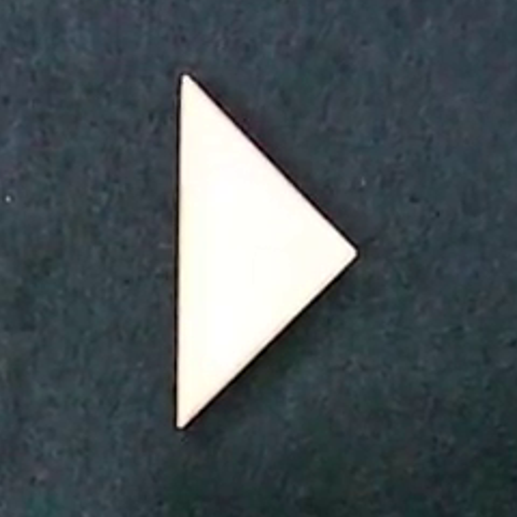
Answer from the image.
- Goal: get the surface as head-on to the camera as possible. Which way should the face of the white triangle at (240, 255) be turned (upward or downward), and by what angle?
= turn it 5 degrees down
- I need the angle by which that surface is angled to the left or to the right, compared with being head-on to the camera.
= 8 degrees right
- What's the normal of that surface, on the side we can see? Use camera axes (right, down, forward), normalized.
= [0.15, -0.09, -0.98]
